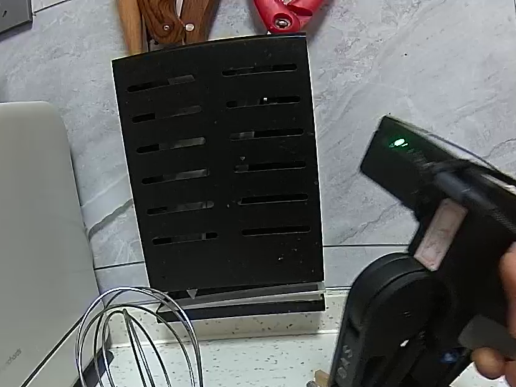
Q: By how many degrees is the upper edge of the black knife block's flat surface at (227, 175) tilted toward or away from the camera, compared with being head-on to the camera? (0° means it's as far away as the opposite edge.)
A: toward by 6°
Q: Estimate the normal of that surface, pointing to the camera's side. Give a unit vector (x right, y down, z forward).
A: (-0.06, 0.15, -0.99)
